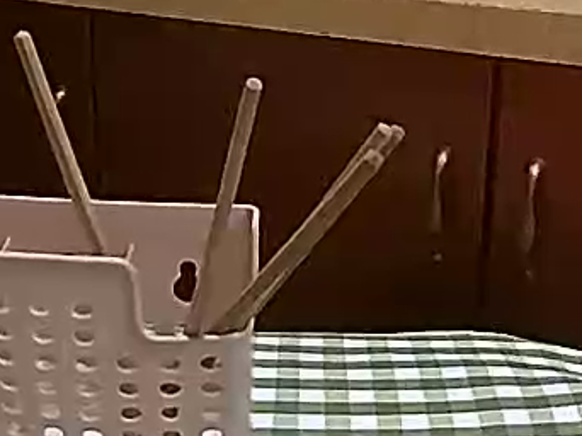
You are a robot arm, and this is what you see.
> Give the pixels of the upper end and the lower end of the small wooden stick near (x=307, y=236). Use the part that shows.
(x=397, y=126) and (x=215, y=344)
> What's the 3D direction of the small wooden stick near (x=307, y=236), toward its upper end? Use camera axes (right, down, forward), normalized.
x=0.48, y=-0.60, z=-0.65
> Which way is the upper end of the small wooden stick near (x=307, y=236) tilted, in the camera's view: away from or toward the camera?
toward
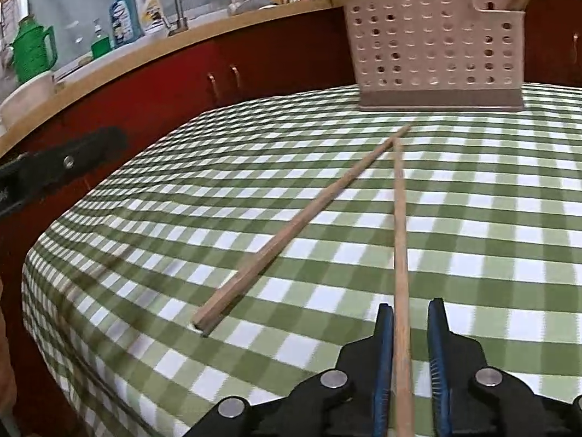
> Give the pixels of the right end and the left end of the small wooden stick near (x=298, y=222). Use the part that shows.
(x=409, y=124) and (x=197, y=328)
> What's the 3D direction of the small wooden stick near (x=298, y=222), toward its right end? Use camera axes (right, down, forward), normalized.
x=0.62, y=-0.56, z=0.55
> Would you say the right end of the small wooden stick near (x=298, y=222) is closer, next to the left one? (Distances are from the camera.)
nope
